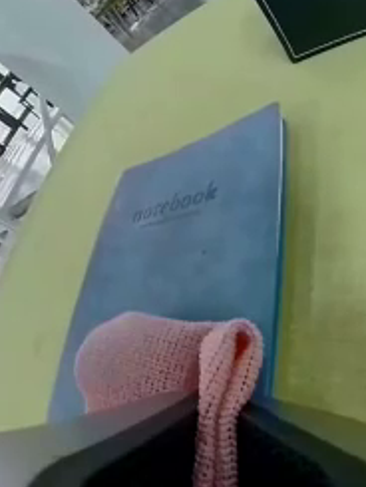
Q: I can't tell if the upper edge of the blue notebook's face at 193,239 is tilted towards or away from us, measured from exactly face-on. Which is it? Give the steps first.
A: Normal (right, down, forward): (-0.65, -0.41, -0.64)
Result: away
